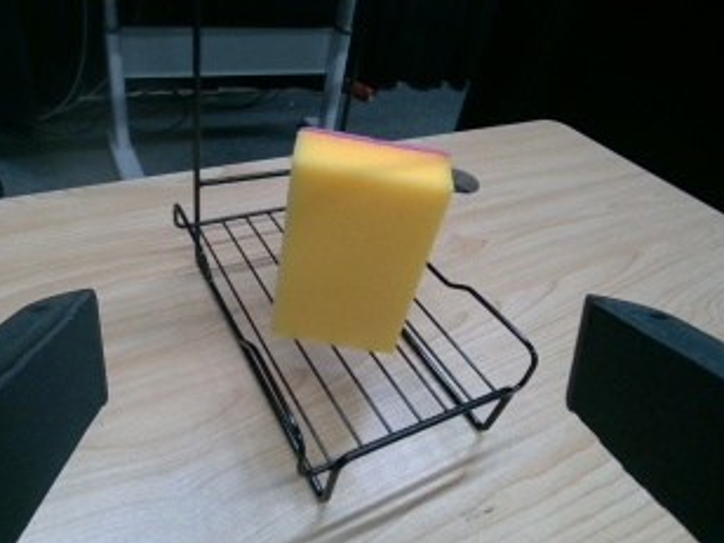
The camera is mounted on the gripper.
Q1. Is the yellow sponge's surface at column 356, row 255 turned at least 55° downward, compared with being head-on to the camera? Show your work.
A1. Normal (right, down, forward): x=0.01, y=0.62, z=-0.78
Result: no

